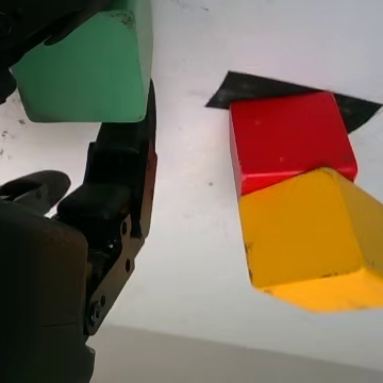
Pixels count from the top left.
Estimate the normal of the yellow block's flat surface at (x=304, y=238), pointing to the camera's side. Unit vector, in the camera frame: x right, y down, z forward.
[-0.60, -0.34, -0.73]
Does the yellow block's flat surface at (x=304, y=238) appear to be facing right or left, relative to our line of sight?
Left.
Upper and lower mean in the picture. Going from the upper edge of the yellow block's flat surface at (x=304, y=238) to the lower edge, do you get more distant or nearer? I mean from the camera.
Nearer.
